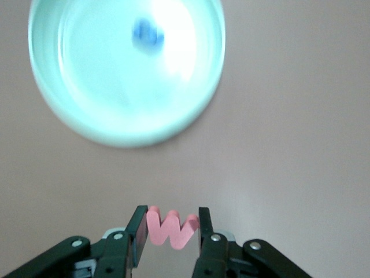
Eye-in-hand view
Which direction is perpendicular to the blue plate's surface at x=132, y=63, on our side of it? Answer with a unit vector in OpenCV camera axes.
x=-0.01, y=0.06, z=-1.00
